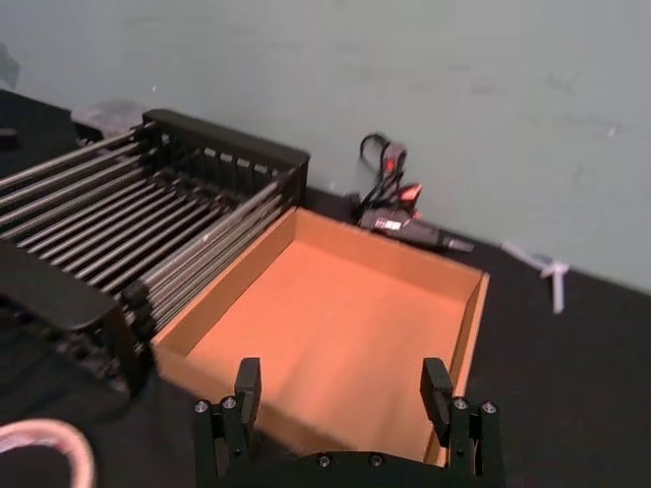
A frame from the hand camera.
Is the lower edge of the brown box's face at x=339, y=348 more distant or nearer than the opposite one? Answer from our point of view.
Nearer
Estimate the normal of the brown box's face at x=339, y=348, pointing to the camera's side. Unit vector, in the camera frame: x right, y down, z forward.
[0.09, -0.79, -0.61]
